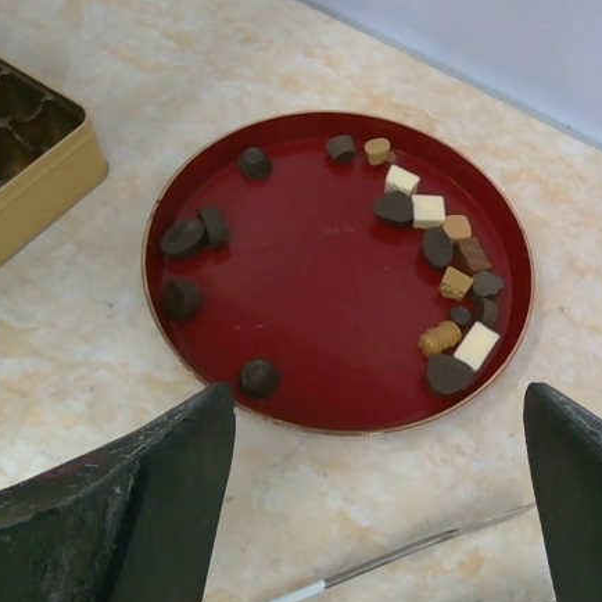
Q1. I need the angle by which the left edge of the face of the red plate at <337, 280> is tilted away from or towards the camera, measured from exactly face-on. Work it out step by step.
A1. Normal (right, down, forward): x=0.02, y=-0.51, z=-0.86
Result: towards the camera by 5°

